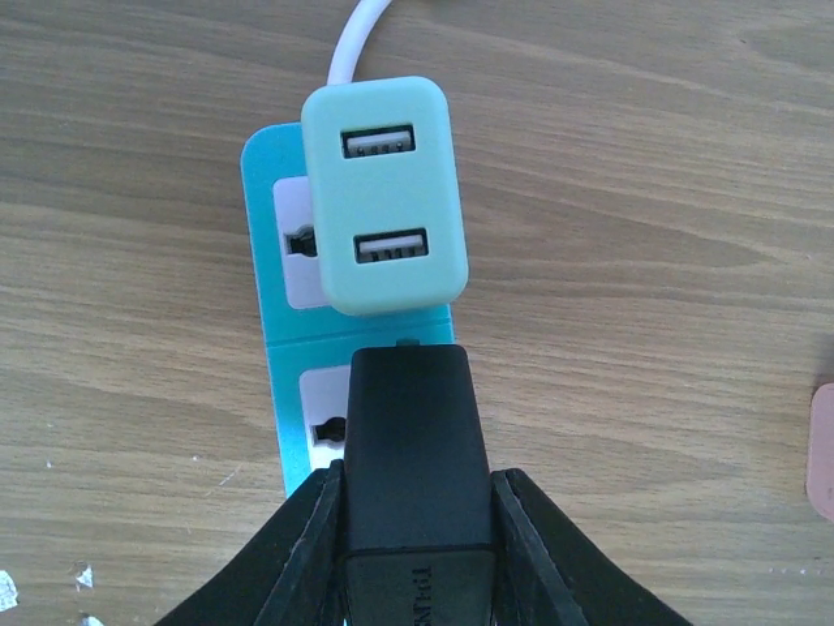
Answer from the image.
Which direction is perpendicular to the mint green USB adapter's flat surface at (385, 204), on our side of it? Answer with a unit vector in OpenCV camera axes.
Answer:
(0.13, 0.13, -0.98)
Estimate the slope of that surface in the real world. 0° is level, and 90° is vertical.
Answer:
9°
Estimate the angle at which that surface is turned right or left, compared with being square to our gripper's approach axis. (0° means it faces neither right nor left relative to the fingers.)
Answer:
right by 8°
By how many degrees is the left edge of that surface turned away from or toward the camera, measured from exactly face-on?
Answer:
toward by 4°
